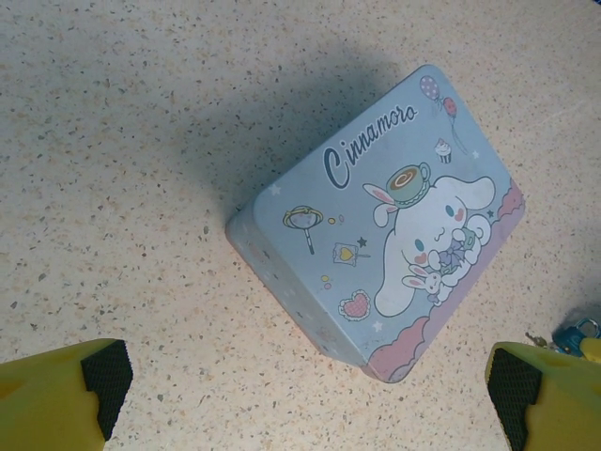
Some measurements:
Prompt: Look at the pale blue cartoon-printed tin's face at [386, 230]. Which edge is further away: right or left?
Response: The right edge.

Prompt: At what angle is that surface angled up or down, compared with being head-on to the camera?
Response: 10° up.

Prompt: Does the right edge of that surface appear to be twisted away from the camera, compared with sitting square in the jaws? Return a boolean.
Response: True

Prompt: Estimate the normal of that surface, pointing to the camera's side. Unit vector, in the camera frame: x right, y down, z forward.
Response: (0.39, -0.15, -0.91)

